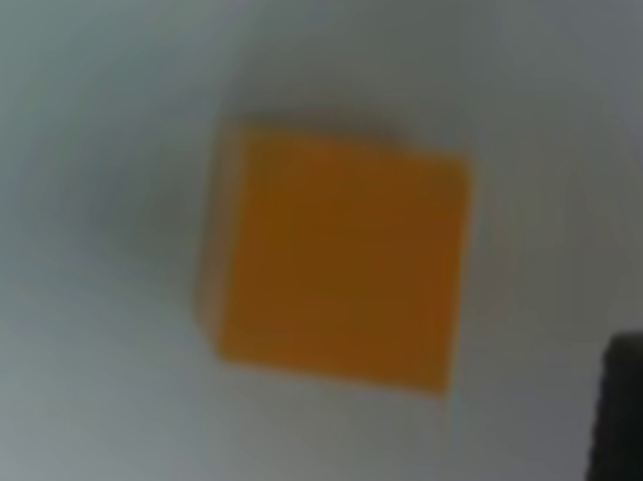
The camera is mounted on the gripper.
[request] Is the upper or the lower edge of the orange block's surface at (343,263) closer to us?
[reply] The upper edge
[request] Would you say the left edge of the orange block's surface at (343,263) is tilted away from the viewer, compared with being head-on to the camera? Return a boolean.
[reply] False
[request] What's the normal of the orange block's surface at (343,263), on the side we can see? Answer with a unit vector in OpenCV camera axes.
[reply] x=0.21, y=0.12, z=-0.97
